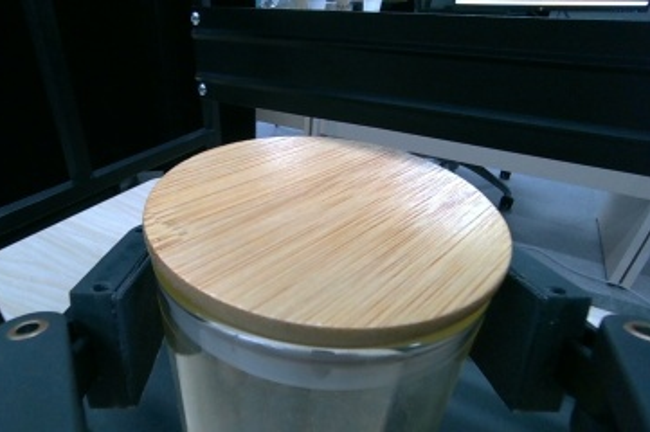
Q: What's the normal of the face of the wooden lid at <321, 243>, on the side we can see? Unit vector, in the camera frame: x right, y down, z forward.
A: [0.11, -0.82, -0.55]
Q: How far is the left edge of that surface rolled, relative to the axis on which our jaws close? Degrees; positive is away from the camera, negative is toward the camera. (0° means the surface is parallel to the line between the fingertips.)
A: -1
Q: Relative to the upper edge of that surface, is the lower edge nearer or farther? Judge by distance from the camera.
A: Nearer
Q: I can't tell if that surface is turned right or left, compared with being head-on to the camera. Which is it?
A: Right
